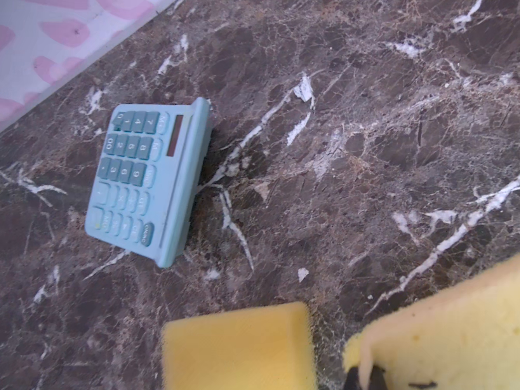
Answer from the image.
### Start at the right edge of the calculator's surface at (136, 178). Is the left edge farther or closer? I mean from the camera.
Farther.

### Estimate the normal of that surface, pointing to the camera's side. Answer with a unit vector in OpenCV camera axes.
[-0.65, -0.23, -0.72]

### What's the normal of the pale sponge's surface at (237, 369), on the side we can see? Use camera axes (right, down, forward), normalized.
[-0.55, -0.21, -0.81]

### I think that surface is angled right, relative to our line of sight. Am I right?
No.

